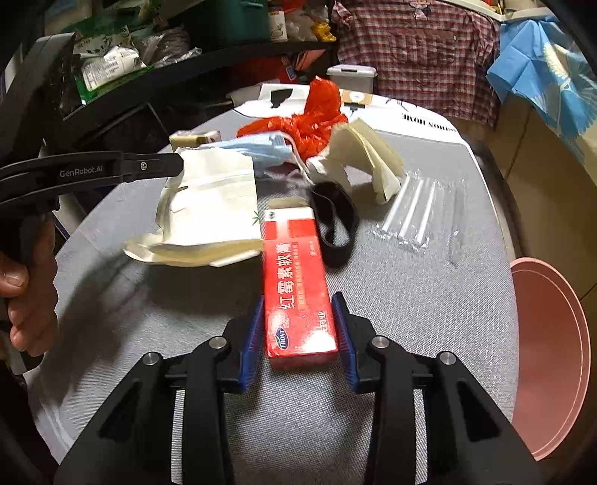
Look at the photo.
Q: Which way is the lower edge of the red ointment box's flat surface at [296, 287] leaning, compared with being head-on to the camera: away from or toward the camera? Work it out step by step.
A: Normal (right, down, forward): [-0.02, -0.65, -0.76]
Result: toward
